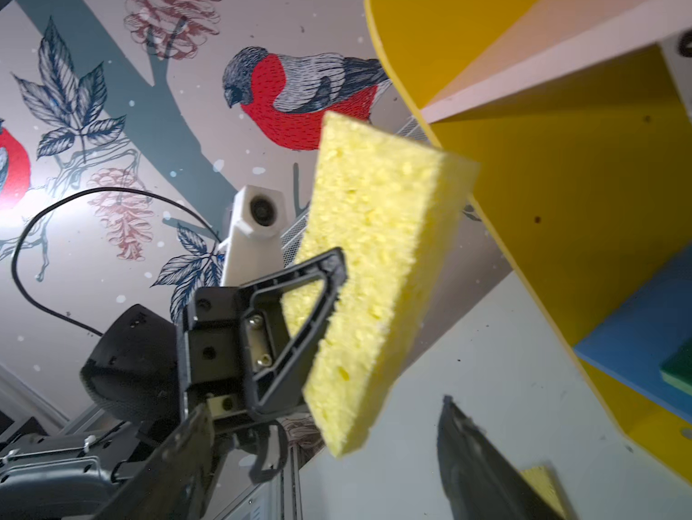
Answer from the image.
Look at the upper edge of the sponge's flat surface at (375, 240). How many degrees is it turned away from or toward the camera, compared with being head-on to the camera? 0°
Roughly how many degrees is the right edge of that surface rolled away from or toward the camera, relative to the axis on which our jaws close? 61° toward
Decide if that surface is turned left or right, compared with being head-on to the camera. left
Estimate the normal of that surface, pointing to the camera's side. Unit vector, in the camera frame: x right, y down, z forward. (-0.84, 0.03, -0.55)
